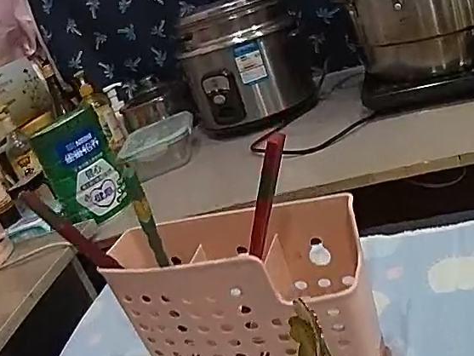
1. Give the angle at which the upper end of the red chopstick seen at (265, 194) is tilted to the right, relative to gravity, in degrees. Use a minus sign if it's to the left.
26
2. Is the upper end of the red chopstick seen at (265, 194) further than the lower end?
no
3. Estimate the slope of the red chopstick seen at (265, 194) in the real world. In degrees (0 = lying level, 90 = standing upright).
61°
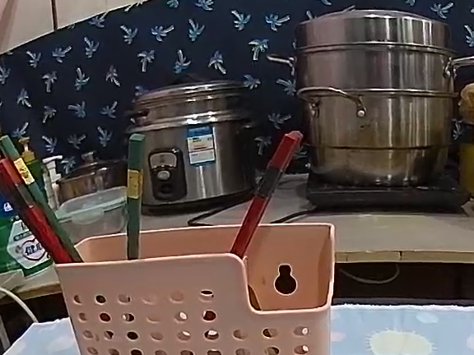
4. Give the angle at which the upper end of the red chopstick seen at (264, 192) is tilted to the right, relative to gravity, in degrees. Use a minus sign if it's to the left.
27
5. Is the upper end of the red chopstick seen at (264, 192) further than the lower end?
no
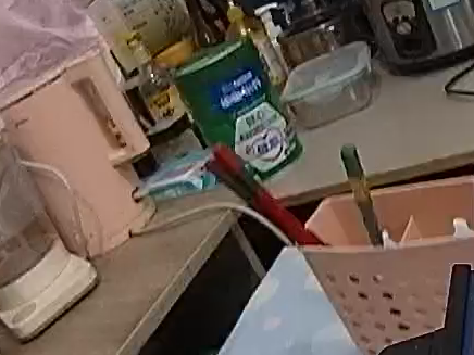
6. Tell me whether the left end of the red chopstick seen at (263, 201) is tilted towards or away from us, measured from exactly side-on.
towards
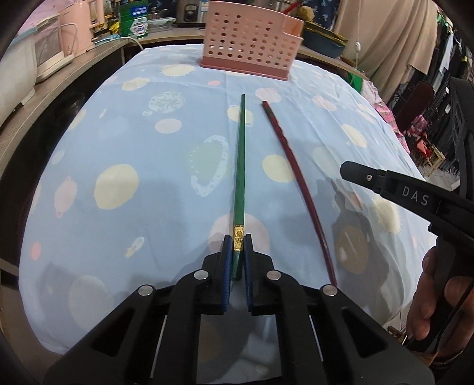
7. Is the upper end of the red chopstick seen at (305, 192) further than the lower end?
yes
